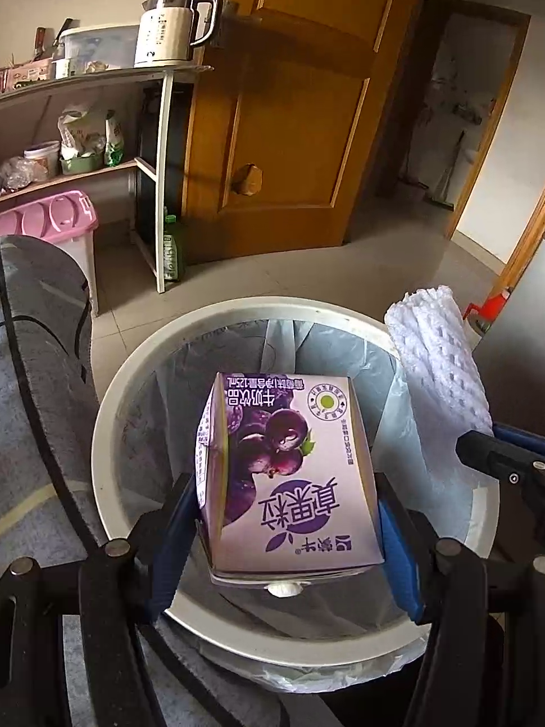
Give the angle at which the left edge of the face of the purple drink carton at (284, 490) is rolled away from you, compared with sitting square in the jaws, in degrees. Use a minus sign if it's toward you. -5
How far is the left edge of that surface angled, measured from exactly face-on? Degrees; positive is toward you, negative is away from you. 7
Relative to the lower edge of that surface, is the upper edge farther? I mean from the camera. yes
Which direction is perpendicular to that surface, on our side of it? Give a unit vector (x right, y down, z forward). (0.08, -0.63, -0.77)
